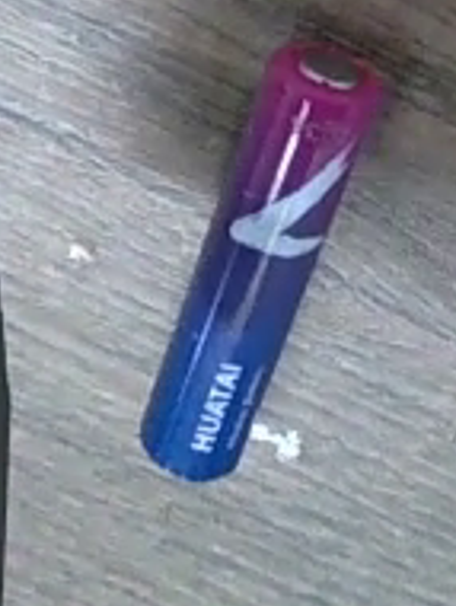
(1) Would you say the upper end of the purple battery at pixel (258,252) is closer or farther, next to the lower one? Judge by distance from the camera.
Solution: Closer
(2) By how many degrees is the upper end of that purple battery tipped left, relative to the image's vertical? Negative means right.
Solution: -20
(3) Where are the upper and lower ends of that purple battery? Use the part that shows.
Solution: (332,46) and (178,476)
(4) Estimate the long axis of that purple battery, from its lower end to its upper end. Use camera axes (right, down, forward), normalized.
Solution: (0.28, -0.78, -0.56)
